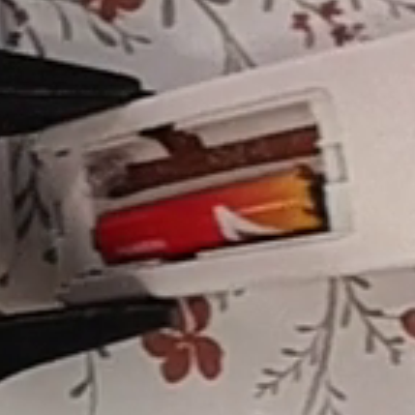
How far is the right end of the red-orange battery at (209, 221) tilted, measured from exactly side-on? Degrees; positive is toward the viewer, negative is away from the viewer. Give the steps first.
Ends: right (323, 198); left (94, 244)
Axis, left to right (right, down, forward): x=0.84, y=-0.19, z=-0.50
Result: 31
